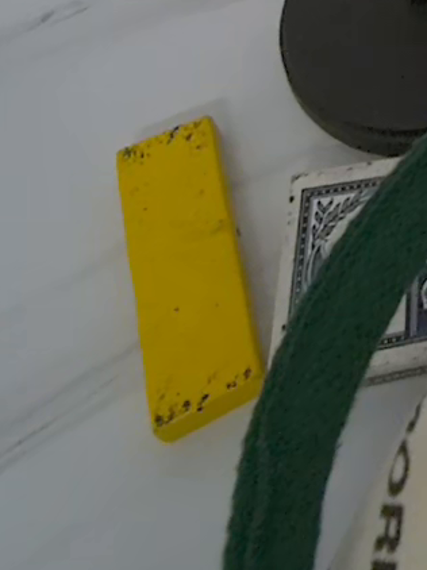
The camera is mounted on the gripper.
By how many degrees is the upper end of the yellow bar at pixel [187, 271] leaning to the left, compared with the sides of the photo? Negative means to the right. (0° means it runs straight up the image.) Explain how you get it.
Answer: Ends: upper [166, 128]; lower [210, 424]
Result: 8
